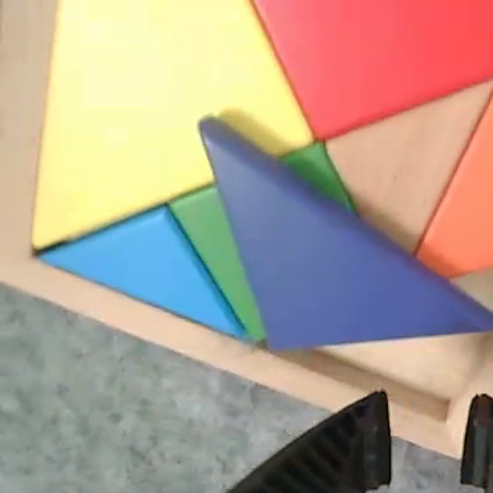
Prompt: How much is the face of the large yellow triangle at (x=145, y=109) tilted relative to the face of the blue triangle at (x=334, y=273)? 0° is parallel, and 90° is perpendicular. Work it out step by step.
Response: Normal (right, down, forward): (-0.31, 0.37, -0.88)
Other normal: (-0.29, 0.47, -0.83)
Result: 7°.

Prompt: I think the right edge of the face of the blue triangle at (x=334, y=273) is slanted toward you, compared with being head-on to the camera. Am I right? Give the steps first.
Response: Normal (right, down, forward): (-0.29, 0.47, -0.83)
Result: Yes.

